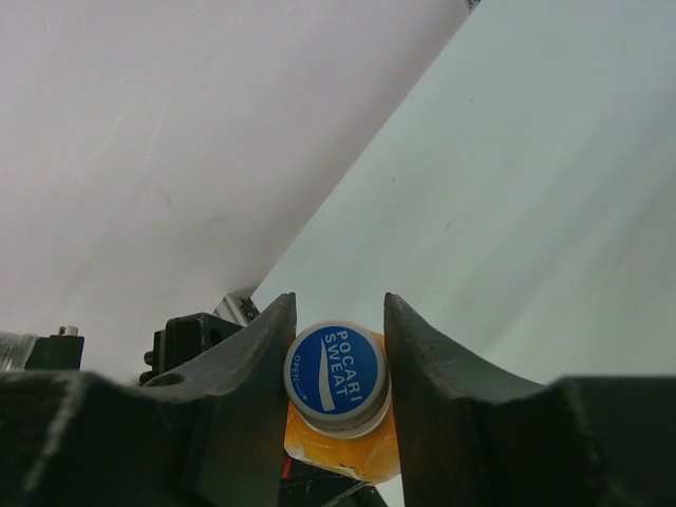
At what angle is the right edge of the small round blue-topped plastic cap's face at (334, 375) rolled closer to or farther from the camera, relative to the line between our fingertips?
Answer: 4 degrees closer
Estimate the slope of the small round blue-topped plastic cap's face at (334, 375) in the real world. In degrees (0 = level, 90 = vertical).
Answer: 31 degrees
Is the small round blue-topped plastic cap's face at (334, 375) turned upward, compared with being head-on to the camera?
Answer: Yes
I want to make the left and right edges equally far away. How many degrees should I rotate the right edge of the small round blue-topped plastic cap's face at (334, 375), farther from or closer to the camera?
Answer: Turn it 6 degrees farther from the camera
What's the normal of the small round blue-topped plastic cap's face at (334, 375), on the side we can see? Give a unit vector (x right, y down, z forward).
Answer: [-0.09, -0.51, -0.86]
